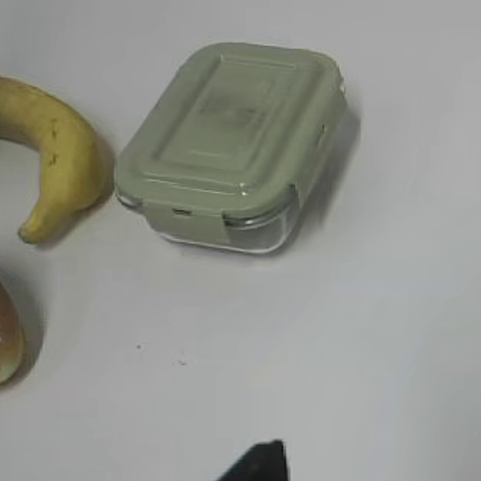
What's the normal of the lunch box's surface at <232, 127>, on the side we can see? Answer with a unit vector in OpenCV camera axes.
[-0.24, -0.69, -0.69]
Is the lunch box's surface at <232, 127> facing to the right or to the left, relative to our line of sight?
left
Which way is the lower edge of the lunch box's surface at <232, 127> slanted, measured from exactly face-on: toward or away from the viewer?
toward
